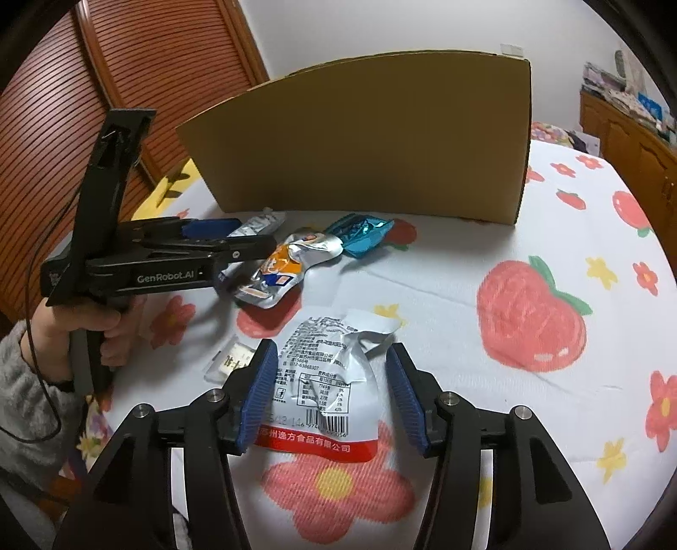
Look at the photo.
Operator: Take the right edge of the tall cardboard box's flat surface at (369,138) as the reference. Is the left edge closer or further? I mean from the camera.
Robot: Further.
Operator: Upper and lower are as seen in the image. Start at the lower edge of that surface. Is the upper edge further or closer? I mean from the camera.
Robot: Closer.
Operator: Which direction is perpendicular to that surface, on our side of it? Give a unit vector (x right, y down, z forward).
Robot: [-0.35, 0.78, -0.52]
